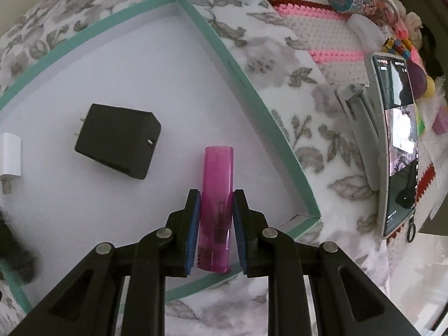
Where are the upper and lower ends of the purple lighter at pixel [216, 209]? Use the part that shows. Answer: [219, 145] and [212, 272]
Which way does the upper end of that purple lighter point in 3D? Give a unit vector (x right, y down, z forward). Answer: [0.04, -0.97, 0.22]
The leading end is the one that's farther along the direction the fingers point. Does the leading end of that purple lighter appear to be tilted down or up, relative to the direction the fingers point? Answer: up
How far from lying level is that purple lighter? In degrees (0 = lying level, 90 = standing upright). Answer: 5°
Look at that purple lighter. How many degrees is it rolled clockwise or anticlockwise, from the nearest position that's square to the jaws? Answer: clockwise by 4°
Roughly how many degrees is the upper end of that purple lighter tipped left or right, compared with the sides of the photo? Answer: right by 3°
